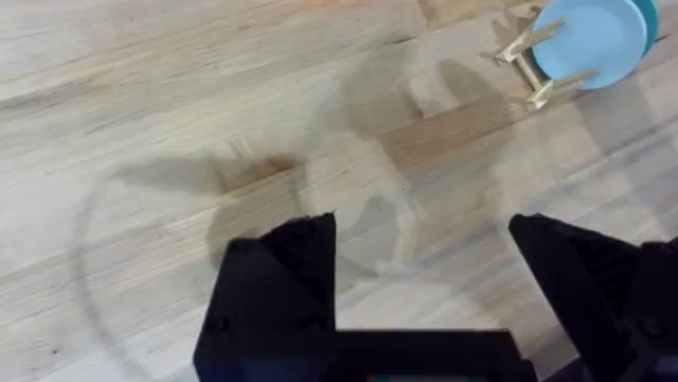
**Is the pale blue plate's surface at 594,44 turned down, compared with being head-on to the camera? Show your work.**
Normal (right, down, forward): [-0.71, 0.59, -0.39]
Result: Yes

